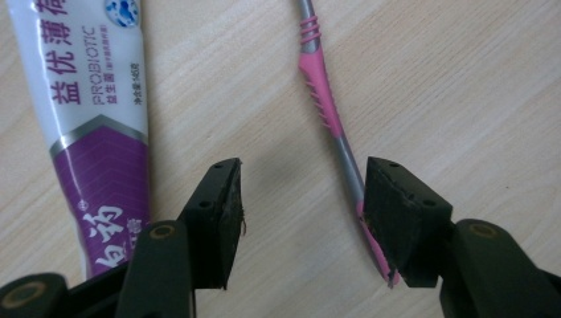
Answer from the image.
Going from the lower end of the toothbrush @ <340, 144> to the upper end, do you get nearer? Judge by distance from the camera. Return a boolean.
True

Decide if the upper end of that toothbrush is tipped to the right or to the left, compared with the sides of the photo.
Left

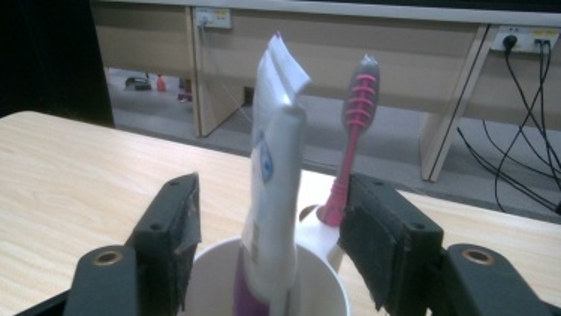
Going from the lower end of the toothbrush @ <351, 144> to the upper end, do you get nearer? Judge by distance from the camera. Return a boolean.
True

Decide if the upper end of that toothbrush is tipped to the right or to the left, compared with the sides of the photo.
Right

